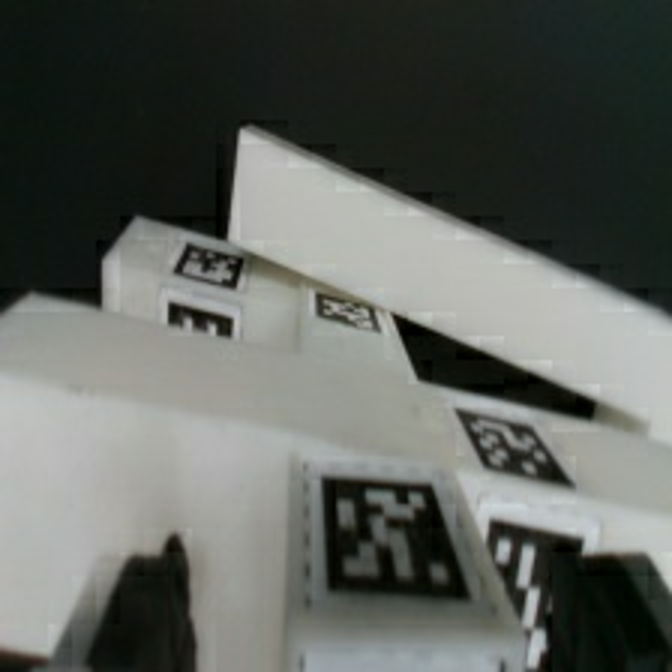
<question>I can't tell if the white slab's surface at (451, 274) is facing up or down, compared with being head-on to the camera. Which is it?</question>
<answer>down</answer>
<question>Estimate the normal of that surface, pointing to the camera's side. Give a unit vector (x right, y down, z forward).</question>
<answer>(0.03, 0.29, -0.96)</answer>
